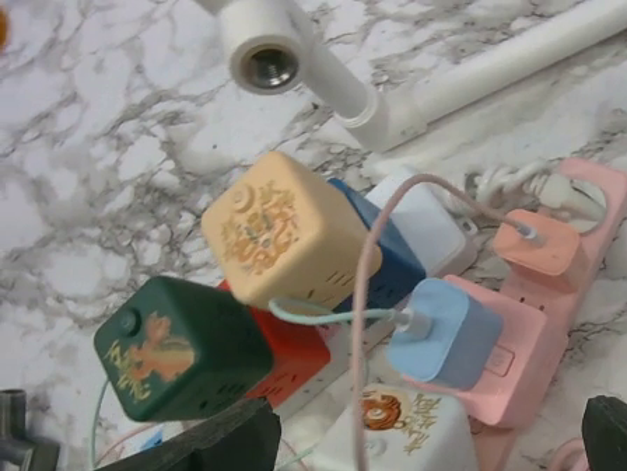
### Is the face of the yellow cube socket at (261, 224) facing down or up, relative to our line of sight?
up

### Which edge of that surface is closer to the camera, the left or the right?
the right edge

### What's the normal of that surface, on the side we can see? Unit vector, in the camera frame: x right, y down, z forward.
x=-0.55, y=-0.30, z=-0.78

